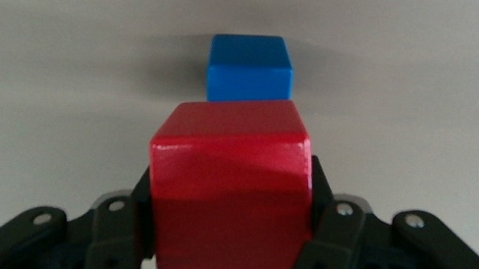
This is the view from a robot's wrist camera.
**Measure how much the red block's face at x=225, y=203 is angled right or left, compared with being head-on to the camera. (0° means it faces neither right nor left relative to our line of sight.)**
6 degrees left

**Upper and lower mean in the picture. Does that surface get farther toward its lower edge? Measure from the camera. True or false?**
true

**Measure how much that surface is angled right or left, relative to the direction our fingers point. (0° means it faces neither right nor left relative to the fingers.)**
1 degree left

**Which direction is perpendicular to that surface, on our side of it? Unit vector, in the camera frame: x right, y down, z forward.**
[-0.07, 0.30, -0.95]

